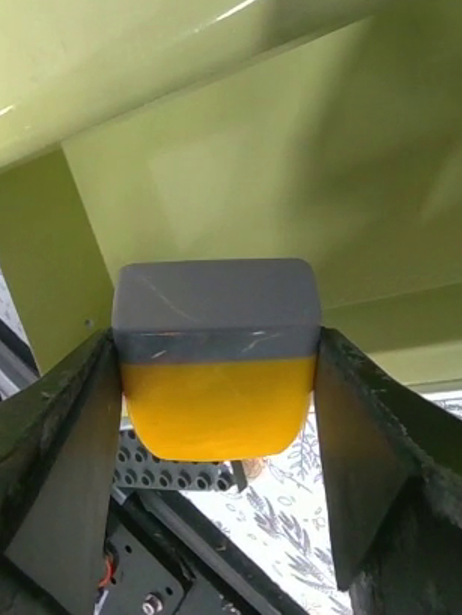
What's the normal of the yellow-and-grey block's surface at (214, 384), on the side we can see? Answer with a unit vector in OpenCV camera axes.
x=0.05, y=0.65, z=-0.75
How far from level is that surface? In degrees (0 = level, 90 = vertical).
40°
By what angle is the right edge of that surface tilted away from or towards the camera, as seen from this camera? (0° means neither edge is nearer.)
away by 2°
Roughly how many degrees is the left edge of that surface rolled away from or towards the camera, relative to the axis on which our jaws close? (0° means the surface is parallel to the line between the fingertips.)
towards by 2°
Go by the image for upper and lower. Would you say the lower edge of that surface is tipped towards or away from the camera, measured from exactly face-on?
away
